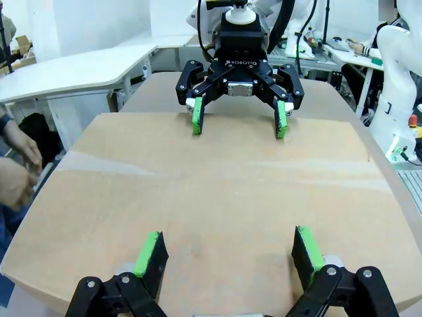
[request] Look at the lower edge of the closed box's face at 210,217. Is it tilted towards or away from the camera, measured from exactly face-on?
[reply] towards the camera
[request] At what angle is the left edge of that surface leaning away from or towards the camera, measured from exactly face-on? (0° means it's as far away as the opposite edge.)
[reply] away from the camera by 1 degree
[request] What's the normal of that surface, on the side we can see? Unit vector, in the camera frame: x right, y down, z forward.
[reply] (-0.01, -0.79, -0.62)
